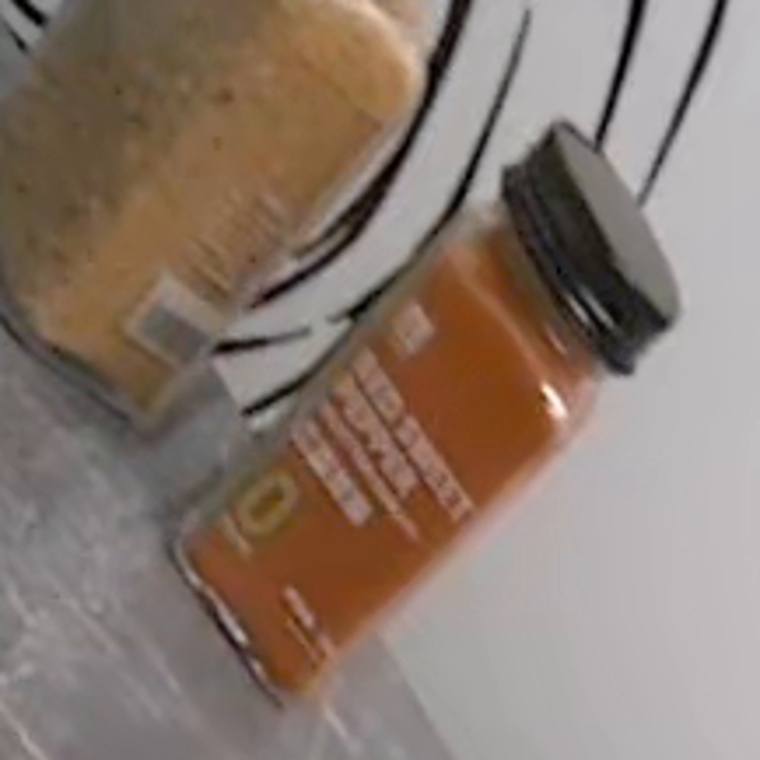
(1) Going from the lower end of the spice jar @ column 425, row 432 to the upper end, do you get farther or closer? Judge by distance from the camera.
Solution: Closer
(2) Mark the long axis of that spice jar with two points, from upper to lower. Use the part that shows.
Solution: column 638, row 202 and column 231, row 643
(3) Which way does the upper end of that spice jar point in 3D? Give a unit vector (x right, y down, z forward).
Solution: x=0.73, y=-0.65, z=-0.23
